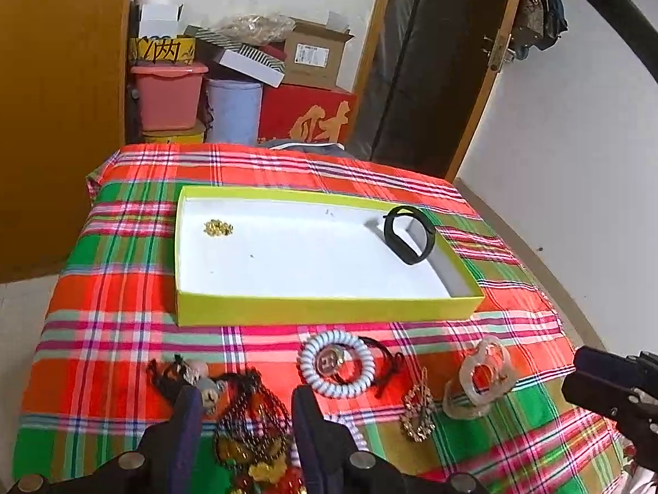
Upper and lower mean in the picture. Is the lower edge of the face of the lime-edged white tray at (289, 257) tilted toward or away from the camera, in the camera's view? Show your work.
Normal (right, down, forward): x=0.30, y=-0.77, z=-0.56
Result: toward
